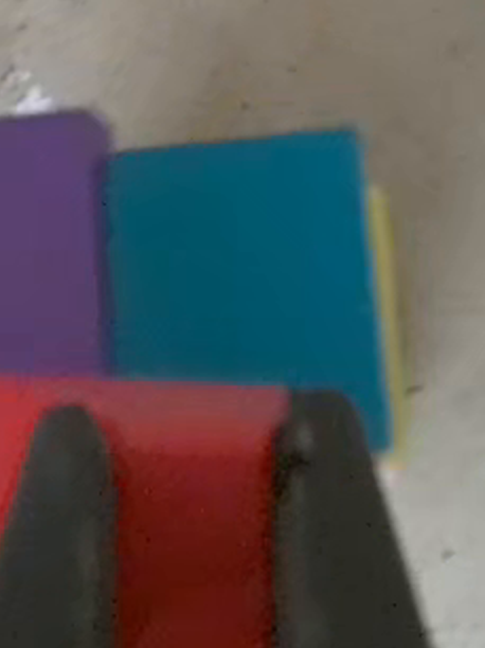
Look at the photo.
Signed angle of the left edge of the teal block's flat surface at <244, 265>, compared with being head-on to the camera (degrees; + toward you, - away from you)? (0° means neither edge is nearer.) -4
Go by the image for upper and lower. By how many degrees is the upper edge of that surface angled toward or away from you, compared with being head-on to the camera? 2° away
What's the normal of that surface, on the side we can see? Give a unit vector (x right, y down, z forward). x=-0.08, y=-0.01, z=-1.00
